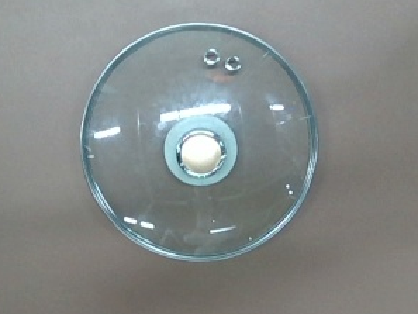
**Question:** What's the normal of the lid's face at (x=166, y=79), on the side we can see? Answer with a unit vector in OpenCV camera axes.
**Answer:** x=0.04, y=0.13, z=-0.99

